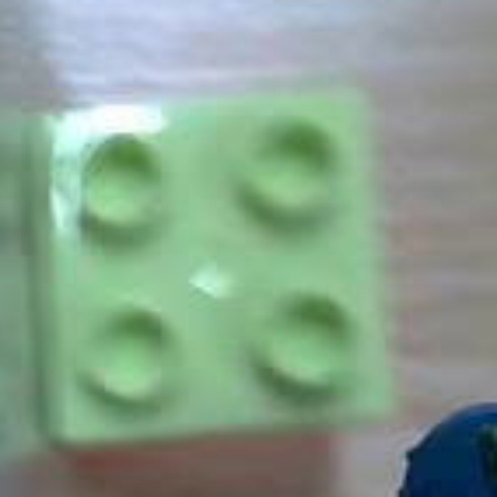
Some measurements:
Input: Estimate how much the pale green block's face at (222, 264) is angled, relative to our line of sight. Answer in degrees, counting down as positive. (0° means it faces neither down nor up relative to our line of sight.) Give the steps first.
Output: Normal (right, down, forward): (0.12, -0.15, -0.98)
Result: -8
